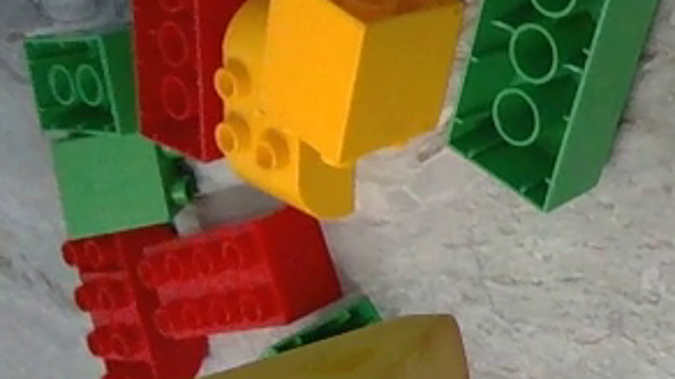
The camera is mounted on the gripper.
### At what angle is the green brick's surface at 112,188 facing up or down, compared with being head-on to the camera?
17° down

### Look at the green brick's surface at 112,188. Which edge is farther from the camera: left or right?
left

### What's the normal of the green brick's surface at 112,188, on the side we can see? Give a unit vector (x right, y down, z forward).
[-0.11, 0.29, -0.95]

